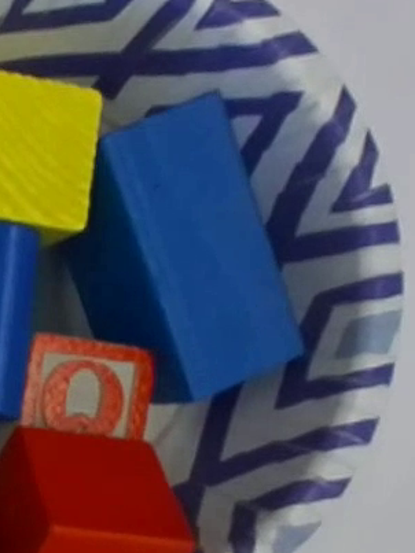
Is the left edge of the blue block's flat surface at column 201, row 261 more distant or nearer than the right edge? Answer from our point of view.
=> nearer
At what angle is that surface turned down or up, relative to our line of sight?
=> up by 10 deg
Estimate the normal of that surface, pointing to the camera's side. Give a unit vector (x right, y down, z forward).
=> [0.58, -0.13, -0.80]
